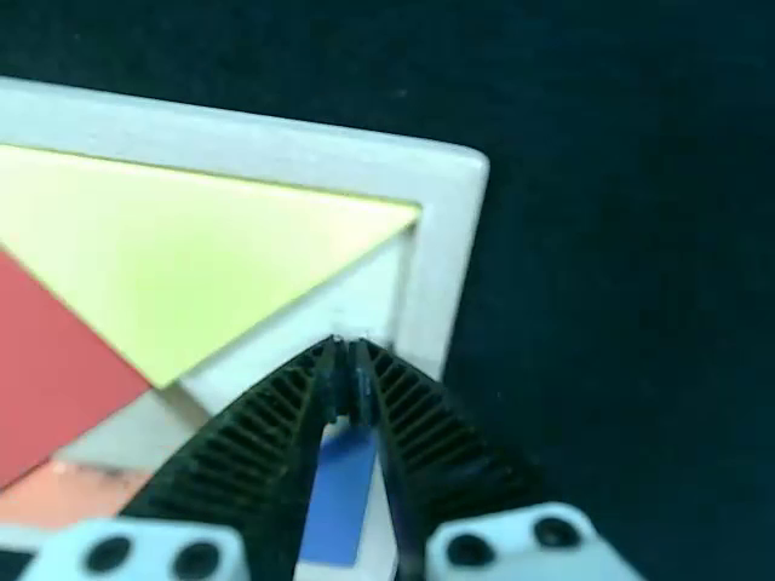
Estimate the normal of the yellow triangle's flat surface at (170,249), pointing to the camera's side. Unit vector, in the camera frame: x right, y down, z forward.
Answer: [-0.04, 0.44, -0.90]
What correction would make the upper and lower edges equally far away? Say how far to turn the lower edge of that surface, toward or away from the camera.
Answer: turn it 24 degrees toward the camera
